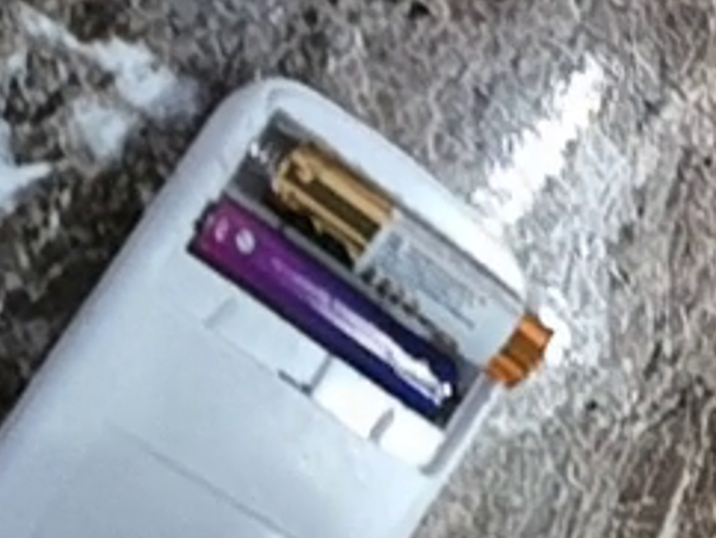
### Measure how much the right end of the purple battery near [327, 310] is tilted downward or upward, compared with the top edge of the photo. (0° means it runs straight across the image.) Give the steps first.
Ends: right [454, 402]; left [200, 219]
Result: 36° down

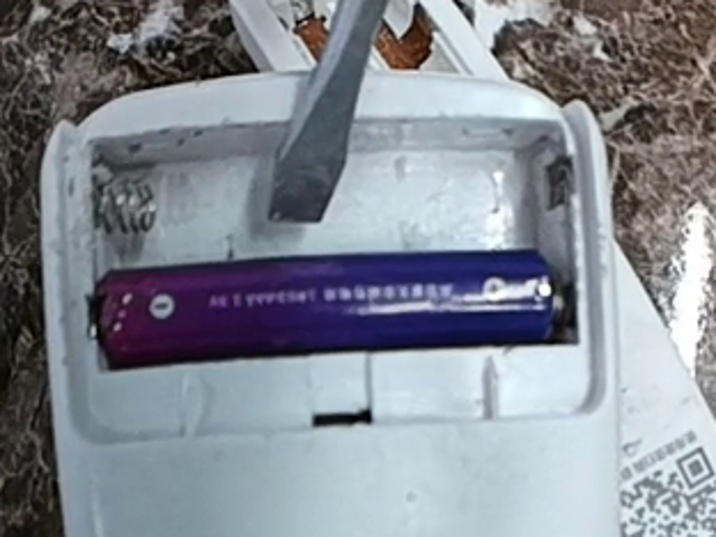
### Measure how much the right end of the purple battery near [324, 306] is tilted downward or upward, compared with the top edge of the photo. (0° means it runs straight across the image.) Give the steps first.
Ends: right [554, 297]; left [95, 326]
Result: 4° up

